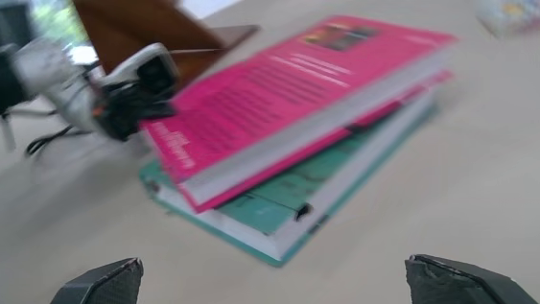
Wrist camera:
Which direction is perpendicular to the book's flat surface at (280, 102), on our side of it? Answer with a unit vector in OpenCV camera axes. x=-0.24, y=-0.81, z=-0.54
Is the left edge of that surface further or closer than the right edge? further
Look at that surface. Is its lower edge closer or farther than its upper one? closer
